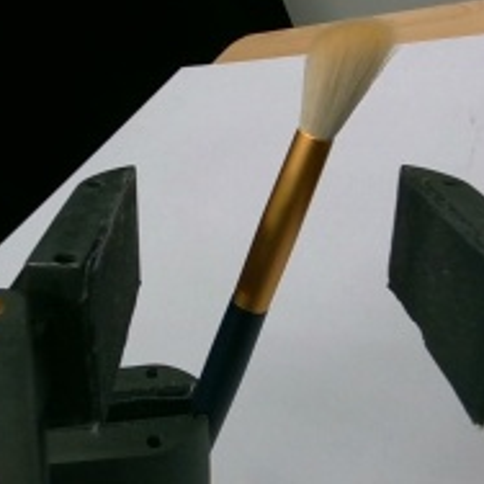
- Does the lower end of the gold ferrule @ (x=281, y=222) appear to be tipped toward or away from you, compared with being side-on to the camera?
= away
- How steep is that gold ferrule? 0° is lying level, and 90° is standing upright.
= 44 degrees
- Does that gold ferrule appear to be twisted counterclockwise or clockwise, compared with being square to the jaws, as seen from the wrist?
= CW
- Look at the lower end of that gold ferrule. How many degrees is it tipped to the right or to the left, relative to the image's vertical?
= left by 21 degrees
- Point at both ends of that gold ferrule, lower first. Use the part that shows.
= (x=247, y=310) and (x=314, y=135)
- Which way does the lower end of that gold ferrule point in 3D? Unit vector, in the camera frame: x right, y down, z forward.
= x=-0.31, y=0.85, z=0.42
